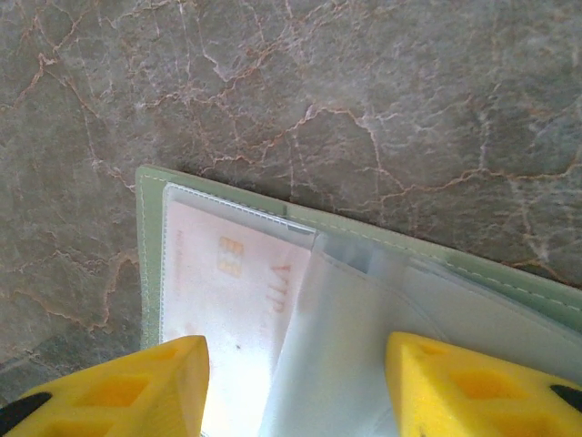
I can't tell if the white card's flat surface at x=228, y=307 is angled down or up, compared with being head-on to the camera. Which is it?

down

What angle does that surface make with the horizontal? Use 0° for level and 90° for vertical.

1 degree

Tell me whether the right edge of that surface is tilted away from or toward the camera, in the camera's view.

toward the camera

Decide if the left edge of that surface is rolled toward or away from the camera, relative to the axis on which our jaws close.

away from the camera

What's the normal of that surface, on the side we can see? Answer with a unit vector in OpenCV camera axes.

[-0.50, 0.22, -0.84]

